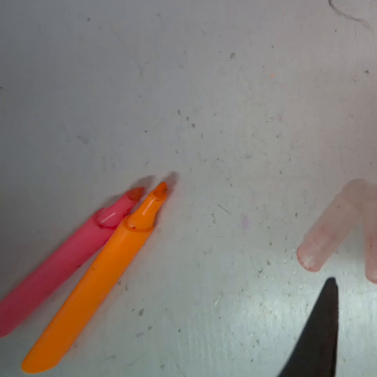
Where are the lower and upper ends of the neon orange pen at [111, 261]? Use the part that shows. [33, 373] and [166, 183]
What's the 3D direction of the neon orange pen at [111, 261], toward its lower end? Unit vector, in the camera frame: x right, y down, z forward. (-0.46, 0.75, 0.48)
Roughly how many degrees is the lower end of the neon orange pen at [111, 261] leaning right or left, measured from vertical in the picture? 35° left.
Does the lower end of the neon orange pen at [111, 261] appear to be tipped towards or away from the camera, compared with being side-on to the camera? Away.
